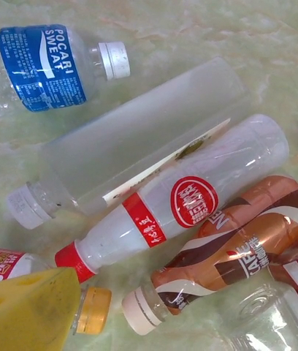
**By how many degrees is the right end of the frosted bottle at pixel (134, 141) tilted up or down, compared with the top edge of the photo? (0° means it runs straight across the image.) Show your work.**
Ends: right (240, 77); left (13, 215)
Result: up by 31°

